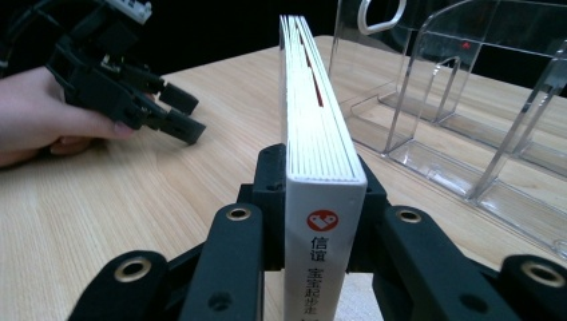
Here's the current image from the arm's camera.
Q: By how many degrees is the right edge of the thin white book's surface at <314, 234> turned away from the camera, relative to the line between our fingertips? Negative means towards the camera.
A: 0
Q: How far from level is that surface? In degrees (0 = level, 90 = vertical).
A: 82°.
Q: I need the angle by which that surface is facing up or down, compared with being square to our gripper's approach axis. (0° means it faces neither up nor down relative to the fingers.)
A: Down by 12°.
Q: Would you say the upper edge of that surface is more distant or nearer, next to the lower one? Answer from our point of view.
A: Nearer.
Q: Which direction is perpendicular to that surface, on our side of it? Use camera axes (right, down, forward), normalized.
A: (0.01, 0.49, -0.87)
